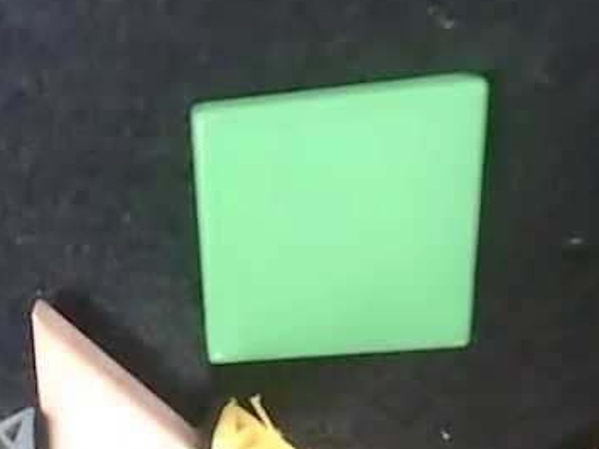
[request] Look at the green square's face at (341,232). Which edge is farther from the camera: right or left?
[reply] Right
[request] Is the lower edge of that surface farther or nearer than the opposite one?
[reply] Farther
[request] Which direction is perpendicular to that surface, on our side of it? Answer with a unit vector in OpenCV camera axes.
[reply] [0.15, 0.31, -0.94]
